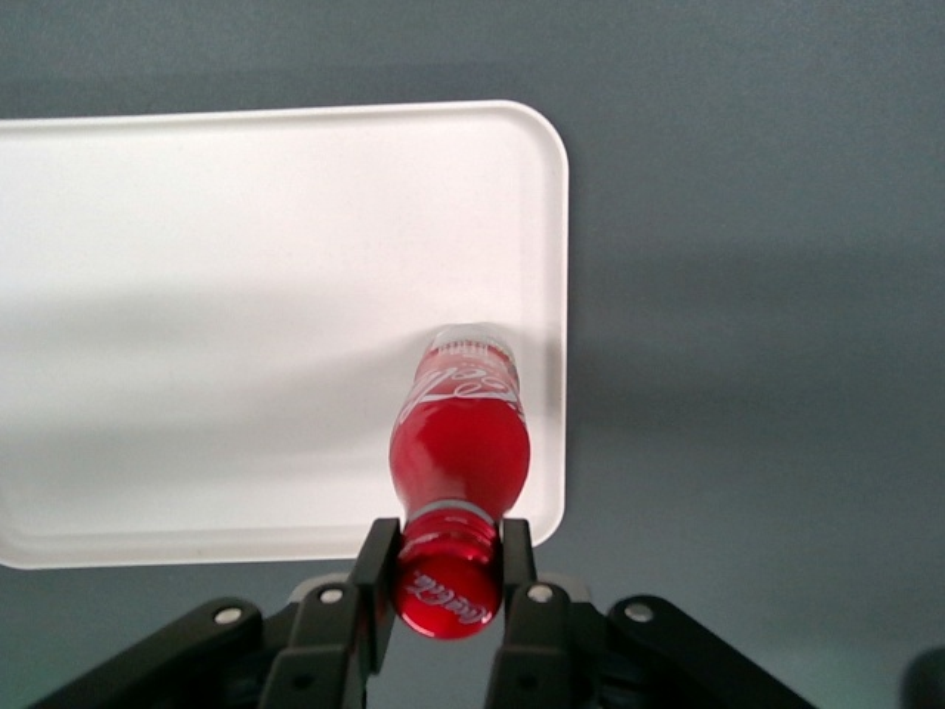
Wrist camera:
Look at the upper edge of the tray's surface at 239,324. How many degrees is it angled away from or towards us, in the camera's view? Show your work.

Normal (right, down, forward): x=0.02, y=0.33, z=-0.94
Result: Towards us by 18°.

